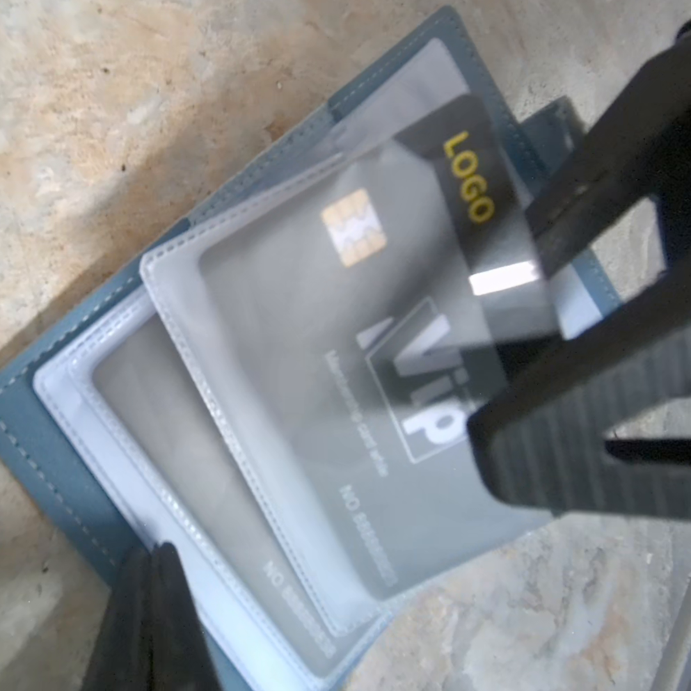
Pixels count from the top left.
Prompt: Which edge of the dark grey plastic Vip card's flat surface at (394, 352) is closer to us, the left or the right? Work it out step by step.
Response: Normal (right, down, forward): x=0.25, y=0.31, z=-0.92
Result: the left edge

